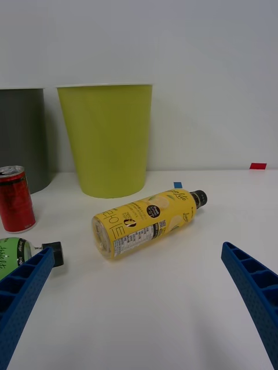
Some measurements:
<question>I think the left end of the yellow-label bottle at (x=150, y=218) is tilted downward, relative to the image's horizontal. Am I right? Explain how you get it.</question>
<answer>Ends: left (x=96, y=243); right (x=205, y=193)
Result: Yes</answer>
